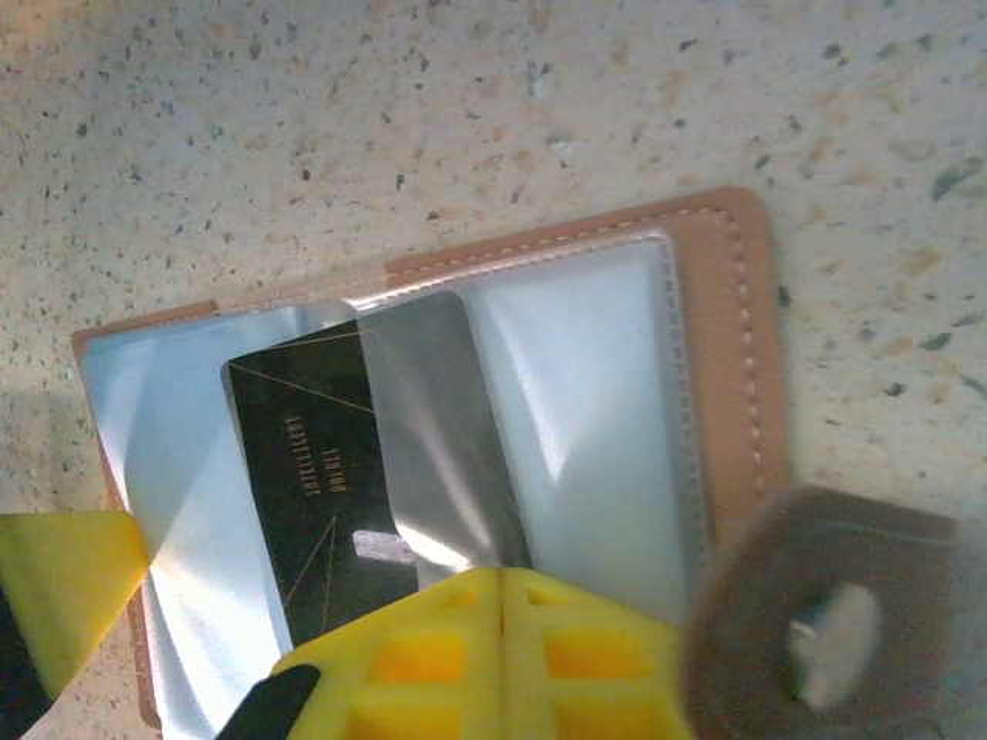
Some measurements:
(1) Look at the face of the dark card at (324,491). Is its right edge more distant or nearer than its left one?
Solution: nearer
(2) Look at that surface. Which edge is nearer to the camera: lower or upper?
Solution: upper
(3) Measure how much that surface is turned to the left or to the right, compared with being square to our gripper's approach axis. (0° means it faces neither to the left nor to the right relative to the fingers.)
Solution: left by 27 degrees
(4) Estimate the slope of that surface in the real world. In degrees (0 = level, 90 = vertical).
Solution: 3 degrees
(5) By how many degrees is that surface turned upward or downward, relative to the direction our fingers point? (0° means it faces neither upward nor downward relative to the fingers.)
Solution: up by 19 degrees
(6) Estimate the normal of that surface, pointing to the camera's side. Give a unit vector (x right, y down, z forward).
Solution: x=-0.45, y=0.11, z=-0.89
